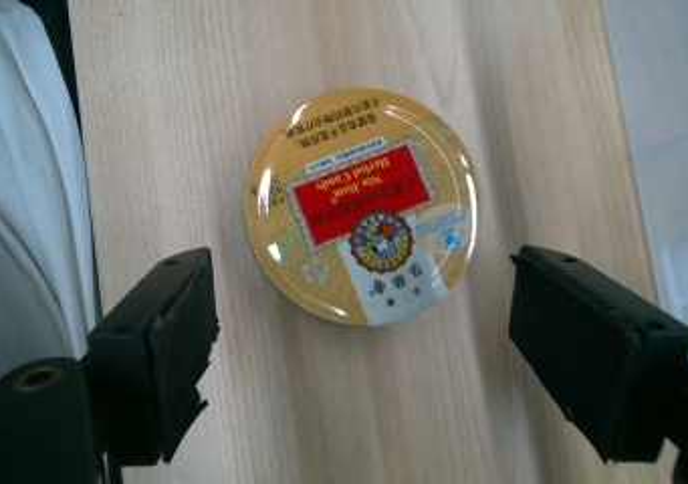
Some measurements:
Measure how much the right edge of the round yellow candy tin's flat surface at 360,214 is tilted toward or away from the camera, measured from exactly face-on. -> Away from the camera by 8°
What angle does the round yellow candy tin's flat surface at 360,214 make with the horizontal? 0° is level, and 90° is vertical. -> 1°
